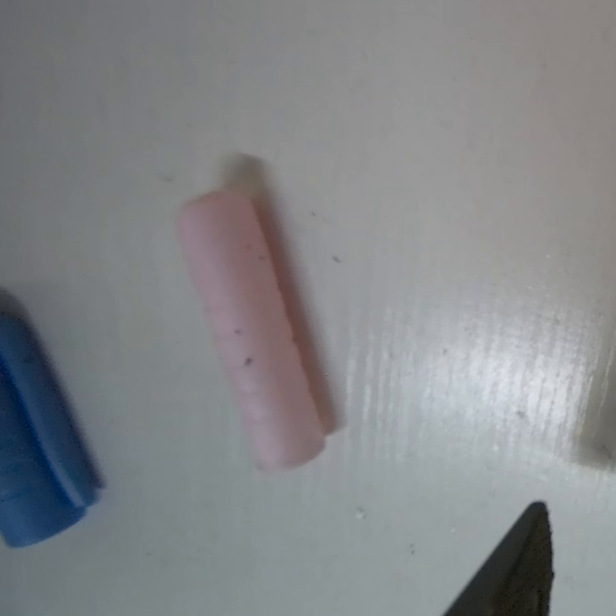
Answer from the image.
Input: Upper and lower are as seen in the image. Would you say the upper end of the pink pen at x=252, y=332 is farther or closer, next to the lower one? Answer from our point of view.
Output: closer
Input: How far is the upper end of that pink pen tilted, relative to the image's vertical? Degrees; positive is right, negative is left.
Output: -17
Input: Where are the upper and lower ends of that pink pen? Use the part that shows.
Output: x=208, y=191 and x=294, y=467
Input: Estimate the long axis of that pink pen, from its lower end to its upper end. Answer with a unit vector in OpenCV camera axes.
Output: x=-0.24, y=-0.95, z=-0.22
